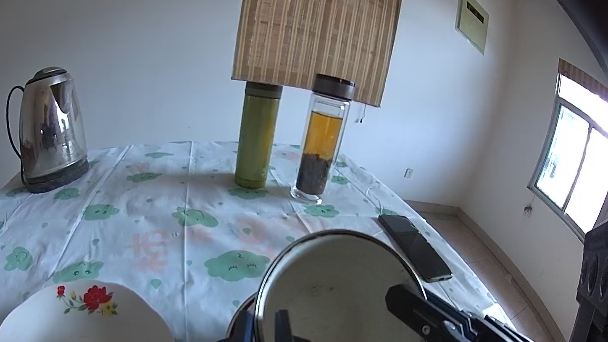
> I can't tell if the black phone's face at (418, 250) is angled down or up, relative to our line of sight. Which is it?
up
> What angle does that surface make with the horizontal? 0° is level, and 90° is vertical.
2°
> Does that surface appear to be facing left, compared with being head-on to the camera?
no
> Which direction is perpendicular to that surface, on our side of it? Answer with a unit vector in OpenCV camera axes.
x=0.21, y=-0.91, z=-0.37
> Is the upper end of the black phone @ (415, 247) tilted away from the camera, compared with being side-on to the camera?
yes
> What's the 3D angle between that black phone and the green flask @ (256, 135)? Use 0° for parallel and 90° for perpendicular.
87°
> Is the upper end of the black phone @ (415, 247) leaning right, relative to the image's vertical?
no
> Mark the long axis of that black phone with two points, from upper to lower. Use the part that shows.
(384, 211) and (444, 284)
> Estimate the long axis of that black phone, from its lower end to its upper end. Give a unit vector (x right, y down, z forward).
x=-0.33, y=-0.42, z=0.84
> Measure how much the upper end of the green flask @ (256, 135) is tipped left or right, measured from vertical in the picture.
9° right
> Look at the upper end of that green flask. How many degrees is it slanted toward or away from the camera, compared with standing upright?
2° away
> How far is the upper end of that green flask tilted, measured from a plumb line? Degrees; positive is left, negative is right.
0
